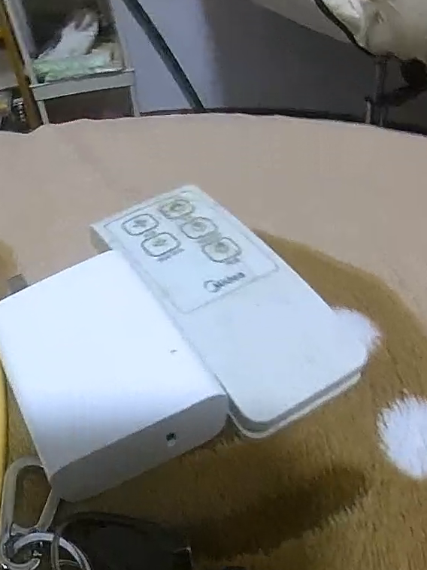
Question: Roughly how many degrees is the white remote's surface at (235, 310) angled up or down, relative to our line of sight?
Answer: Up by 40 degrees

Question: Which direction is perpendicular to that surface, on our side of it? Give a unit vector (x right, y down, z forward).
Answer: [0.02, -0.69, -0.73]

